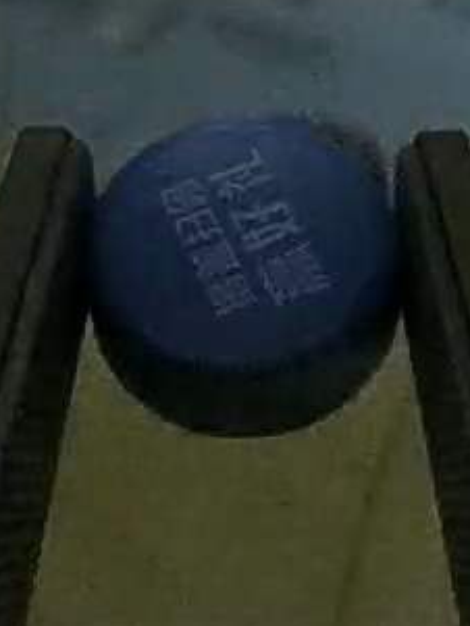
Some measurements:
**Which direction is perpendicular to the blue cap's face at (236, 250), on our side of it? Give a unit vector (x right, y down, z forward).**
x=0.01, y=-0.42, z=-0.91

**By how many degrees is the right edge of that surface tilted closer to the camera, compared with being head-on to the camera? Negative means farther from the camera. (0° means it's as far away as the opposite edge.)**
-1

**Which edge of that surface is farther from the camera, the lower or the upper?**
Upper.

